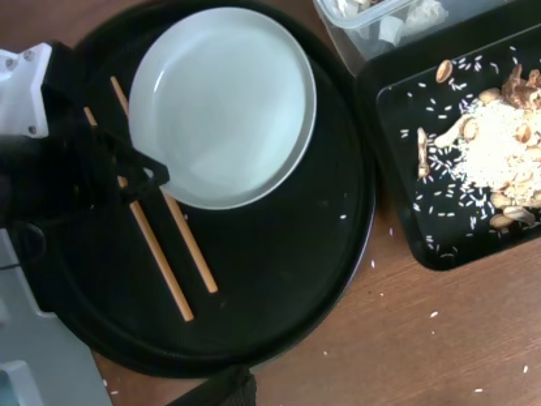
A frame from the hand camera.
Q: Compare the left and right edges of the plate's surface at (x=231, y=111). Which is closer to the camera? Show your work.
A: Normal (right, down, forward): x=-0.42, y=-0.10, z=-0.90
Result: right
